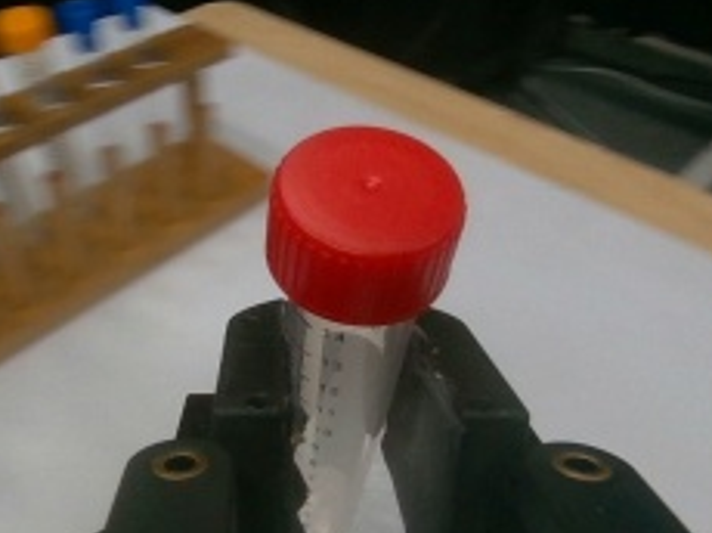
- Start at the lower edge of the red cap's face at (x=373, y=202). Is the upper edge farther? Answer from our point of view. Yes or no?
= yes
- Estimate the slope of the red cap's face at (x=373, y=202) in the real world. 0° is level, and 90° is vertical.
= 13 degrees
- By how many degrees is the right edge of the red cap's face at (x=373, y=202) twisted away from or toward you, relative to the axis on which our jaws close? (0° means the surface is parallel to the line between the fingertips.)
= away by 3 degrees
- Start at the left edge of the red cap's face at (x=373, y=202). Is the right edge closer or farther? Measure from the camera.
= farther
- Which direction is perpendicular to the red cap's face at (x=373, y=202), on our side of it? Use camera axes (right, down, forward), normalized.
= (0.15, -0.58, -0.80)
